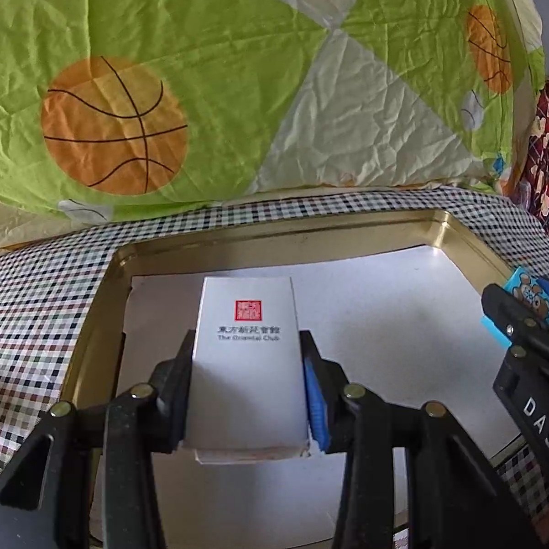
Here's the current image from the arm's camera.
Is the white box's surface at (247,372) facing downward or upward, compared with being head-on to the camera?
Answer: Up.
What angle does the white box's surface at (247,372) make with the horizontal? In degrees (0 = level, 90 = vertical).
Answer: 9 degrees.
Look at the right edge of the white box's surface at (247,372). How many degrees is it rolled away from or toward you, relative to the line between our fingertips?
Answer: 0 degrees.
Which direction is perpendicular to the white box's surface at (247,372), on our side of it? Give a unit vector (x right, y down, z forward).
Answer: (0.08, -0.69, -0.72)
